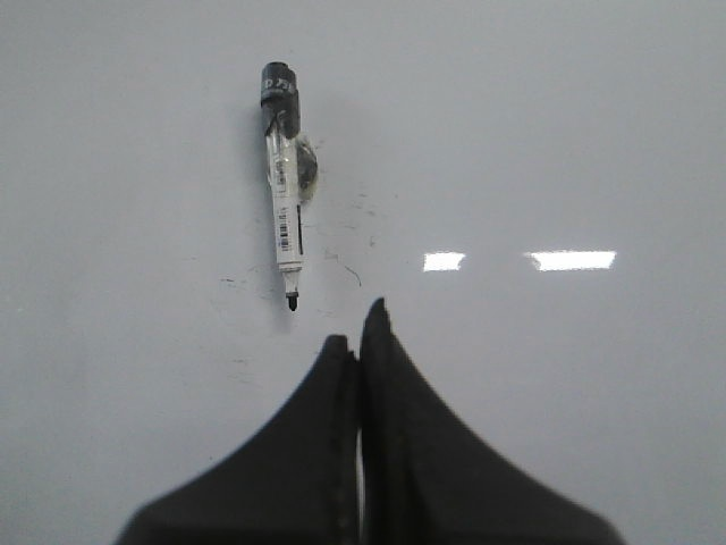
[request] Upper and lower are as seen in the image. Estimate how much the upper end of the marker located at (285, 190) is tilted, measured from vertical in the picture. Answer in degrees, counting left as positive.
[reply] 4
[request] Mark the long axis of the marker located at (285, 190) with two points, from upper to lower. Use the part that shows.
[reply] (276, 62) and (293, 310)
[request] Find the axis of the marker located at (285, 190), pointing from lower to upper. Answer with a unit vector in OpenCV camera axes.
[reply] (-0.07, -1.00, -0.01)
